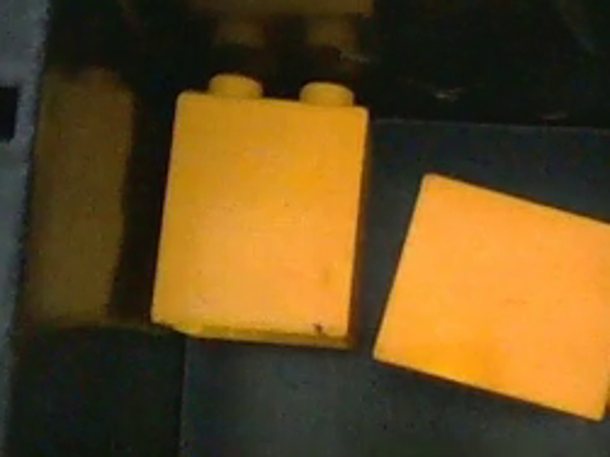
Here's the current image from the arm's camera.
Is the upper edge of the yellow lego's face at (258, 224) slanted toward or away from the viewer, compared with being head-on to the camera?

away from the viewer

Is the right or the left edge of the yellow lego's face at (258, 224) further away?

the left edge

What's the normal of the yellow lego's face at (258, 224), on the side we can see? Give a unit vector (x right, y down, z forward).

[-0.09, -0.19, -0.98]

